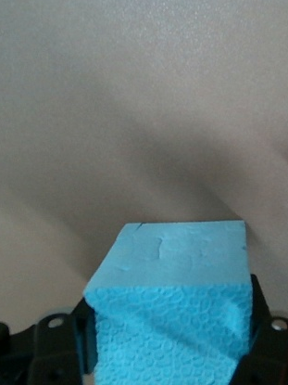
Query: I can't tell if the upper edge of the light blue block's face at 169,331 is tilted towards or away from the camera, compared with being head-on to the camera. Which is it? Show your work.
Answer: Normal (right, down, forward): [-0.22, 0.22, -0.95]
Result: towards
